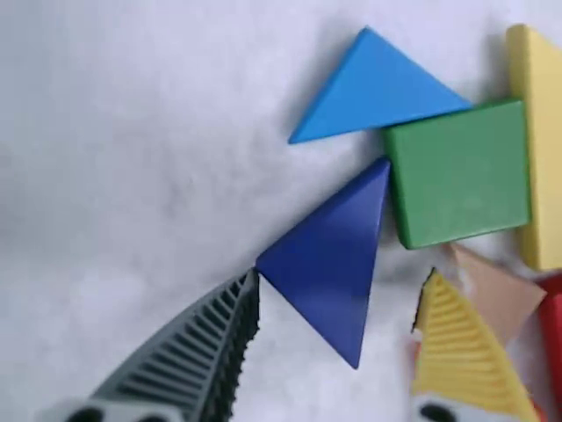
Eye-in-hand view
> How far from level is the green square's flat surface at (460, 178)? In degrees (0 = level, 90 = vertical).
1 degree
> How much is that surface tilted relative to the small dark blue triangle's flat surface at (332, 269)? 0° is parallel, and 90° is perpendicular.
4 degrees
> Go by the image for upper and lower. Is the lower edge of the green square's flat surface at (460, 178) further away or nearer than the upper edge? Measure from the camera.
further away
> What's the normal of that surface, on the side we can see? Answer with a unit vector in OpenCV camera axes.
[0.01, 0.25, -0.97]
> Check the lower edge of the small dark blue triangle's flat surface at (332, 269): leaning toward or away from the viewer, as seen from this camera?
away
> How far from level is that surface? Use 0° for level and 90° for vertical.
3 degrees
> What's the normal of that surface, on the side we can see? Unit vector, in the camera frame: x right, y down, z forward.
[-0.05, 0.26, -0.96]
